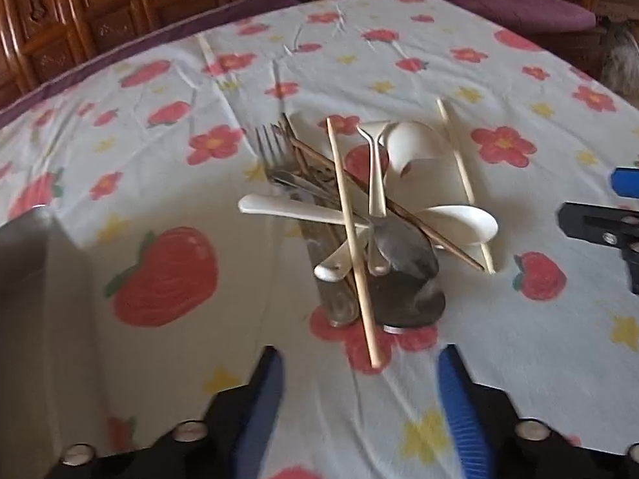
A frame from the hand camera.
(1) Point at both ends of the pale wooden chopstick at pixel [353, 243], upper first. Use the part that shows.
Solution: [329, 118] and [378, 369]
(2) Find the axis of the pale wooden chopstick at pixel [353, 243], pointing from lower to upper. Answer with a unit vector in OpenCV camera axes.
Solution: [-0.09, -0.75, 0.65]
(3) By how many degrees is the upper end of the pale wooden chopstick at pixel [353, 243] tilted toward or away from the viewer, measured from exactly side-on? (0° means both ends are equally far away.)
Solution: Away from the viewer by 45 degrees
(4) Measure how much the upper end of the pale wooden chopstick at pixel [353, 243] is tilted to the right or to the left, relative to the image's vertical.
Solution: To the left by 11 degrees
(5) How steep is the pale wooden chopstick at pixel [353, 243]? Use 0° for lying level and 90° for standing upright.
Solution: 0 degrees
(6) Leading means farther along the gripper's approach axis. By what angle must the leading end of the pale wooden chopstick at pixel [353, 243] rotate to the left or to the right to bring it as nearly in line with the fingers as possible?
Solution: Turn it to the right by 11 degrees
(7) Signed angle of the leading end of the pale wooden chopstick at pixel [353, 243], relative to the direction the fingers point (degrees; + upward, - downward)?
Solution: 37
